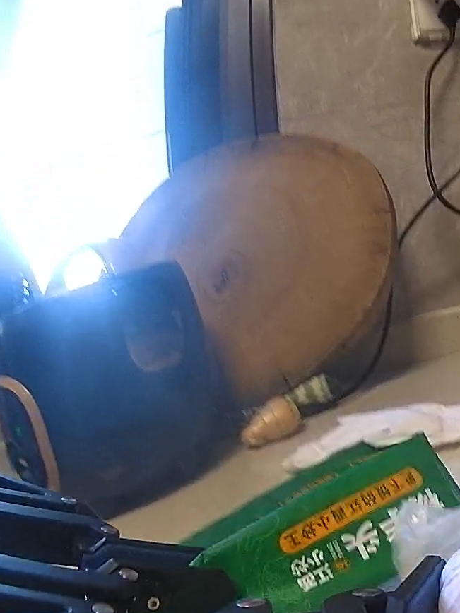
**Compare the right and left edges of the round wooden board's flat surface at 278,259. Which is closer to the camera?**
the right edge

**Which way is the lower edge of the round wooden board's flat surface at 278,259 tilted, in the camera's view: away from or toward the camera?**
toward the camera

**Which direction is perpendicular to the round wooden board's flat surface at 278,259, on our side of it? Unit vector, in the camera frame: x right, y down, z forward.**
x=-0.42, y=-0.22, z=-0.88

